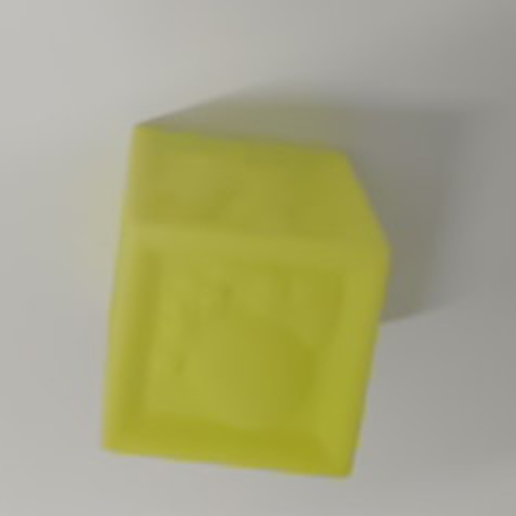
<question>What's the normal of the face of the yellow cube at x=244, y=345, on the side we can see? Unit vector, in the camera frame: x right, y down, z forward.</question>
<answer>(0.05, 0.45, -0.89)</answer>
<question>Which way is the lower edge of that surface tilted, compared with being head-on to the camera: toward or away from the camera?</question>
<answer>Away.</answer>
